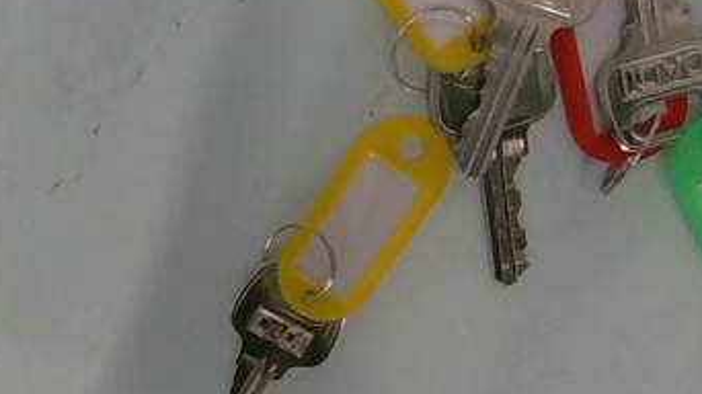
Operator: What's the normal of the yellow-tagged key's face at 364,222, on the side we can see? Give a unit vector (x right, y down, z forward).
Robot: x=0.07, y=-0.06, z=-1.00
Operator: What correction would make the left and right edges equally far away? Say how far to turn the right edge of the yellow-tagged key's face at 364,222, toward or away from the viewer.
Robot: Turn it 5 degrees toward the viewer.
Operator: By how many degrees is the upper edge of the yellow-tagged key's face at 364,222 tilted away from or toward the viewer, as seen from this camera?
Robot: 2 degrees away from the viewer.
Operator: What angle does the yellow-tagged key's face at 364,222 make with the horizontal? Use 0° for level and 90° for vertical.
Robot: 2 degrees.
